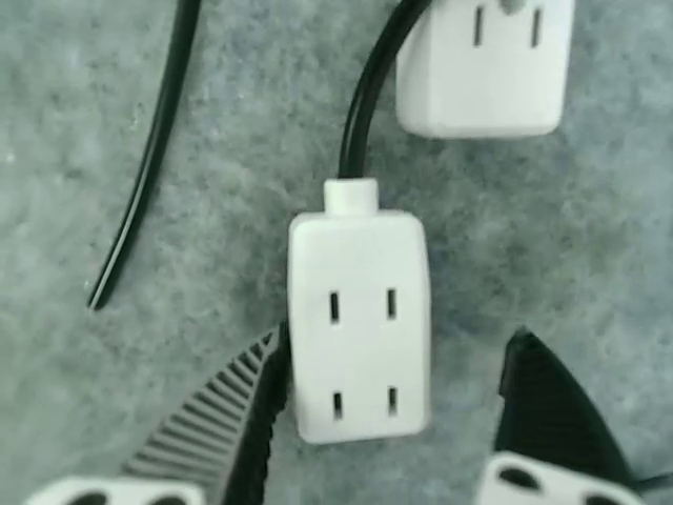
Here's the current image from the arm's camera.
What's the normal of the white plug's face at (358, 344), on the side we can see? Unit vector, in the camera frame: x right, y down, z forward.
x=0.11, y=0.16, z=-0.98

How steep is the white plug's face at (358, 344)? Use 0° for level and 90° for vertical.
6 degrees

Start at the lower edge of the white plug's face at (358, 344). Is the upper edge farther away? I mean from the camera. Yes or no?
no

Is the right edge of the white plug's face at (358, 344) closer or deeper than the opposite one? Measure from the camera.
deeper

